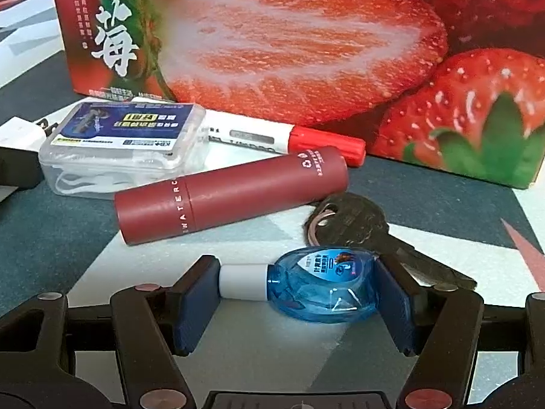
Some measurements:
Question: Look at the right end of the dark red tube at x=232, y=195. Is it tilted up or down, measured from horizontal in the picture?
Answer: up

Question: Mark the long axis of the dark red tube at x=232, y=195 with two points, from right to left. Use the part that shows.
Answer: x=347, y=168 and x=118, y=221

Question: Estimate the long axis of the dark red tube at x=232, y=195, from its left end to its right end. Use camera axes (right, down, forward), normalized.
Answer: [0.95, -0.24, 0.19]

